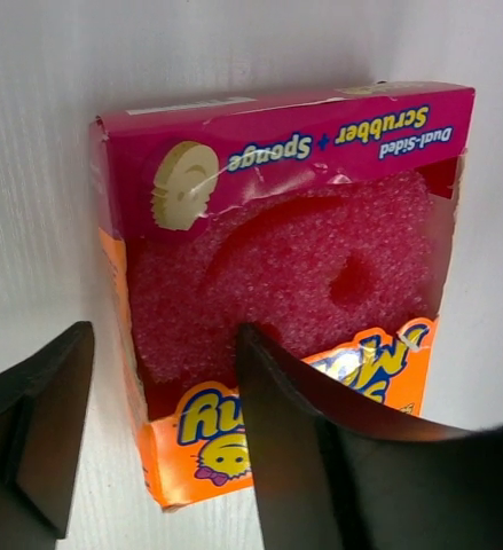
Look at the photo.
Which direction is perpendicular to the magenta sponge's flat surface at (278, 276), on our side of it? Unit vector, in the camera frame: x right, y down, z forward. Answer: (0.39, 0.40, -0.83)
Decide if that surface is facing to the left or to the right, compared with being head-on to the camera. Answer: Right.
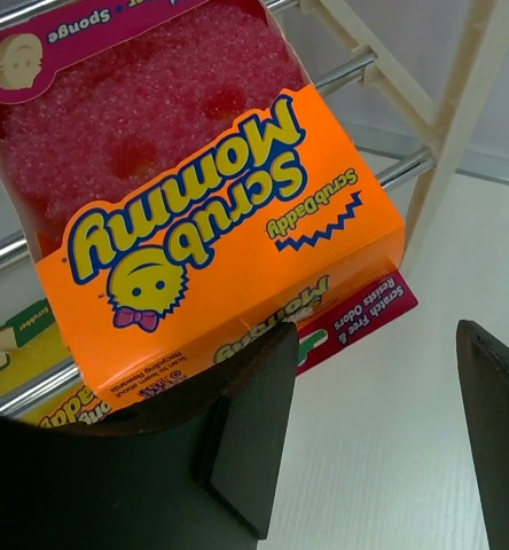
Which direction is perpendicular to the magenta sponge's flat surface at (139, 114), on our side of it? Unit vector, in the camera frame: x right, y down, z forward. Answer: (-0.26, -0.30, -0.92)
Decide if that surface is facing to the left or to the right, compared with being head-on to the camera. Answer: Left.
